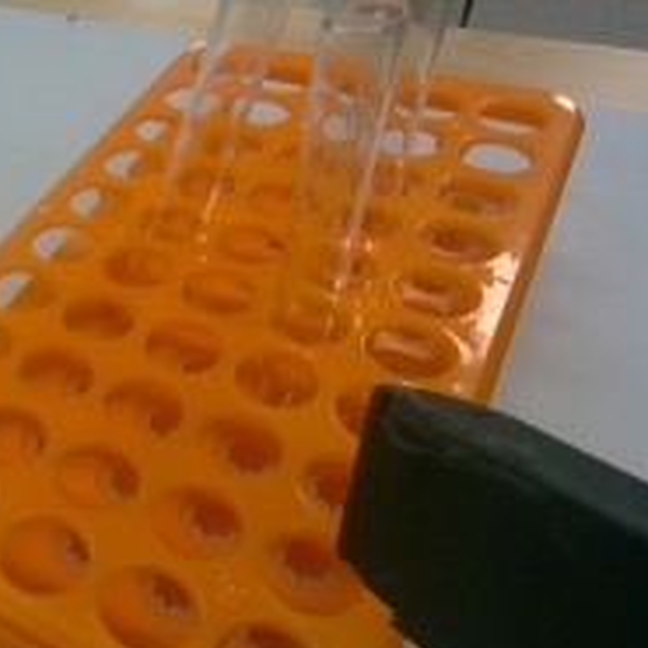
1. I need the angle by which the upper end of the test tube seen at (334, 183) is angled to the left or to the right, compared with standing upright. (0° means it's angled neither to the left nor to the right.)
left by 7 deg
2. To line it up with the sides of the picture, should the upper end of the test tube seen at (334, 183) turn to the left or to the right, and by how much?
turn it left by 10 deg
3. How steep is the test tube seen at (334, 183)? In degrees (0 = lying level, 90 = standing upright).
83 deg
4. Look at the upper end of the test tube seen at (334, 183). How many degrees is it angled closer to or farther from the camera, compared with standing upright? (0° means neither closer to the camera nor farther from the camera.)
closer by 2 deg
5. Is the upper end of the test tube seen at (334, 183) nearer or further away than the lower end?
nearer
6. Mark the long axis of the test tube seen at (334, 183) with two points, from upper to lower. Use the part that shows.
(366, 3) and (305, 342)
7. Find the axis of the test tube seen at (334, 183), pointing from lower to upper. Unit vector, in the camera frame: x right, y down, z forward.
x=0.11, y=-0.73, z=-0.67
